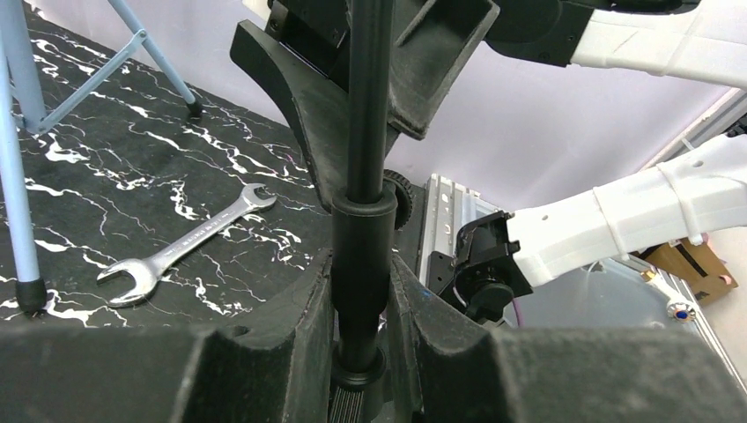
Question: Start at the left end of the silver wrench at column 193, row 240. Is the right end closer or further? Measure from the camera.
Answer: further

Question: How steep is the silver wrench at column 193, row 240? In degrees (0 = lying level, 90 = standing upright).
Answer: 0 degrees

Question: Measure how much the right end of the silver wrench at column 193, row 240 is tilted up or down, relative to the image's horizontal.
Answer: up by 35 degrees

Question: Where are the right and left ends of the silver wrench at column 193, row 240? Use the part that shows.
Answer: column 268, row 188 and column 104, row 301

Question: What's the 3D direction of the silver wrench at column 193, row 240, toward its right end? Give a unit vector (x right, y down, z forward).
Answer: [0.43, -0.48, 0.76]

